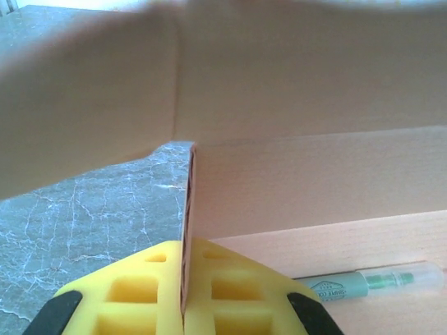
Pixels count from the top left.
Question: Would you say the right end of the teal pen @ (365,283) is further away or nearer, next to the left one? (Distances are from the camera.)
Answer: Further away

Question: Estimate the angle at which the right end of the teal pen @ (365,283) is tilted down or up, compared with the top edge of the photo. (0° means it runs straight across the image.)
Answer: 7 deg up

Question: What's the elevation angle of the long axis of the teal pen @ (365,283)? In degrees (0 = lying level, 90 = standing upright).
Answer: 1 deg

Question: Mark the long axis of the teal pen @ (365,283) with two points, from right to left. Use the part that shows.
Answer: (445,274) and (298,291)

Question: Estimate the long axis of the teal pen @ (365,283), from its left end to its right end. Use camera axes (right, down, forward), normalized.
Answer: x=0.98, y=-0.09, z=0.20

